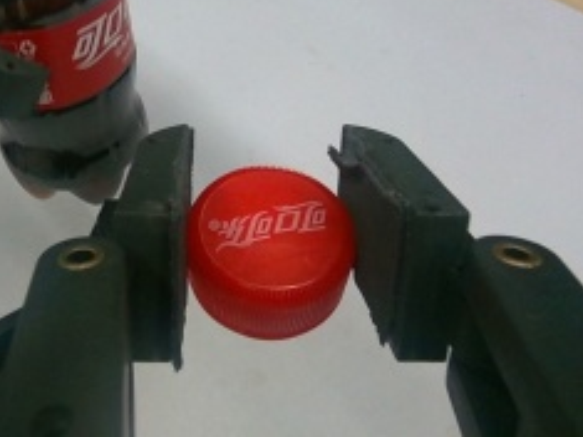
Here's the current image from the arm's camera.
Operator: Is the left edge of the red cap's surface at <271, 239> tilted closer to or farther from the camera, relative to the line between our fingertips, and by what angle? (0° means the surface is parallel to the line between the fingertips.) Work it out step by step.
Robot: Normal (right, down, forward): x=0.12, y=-0.60, z=-0.79
Line between the fingertips: x=0.99, y=-0.01, z=0.14
Result: Closer by 1°.
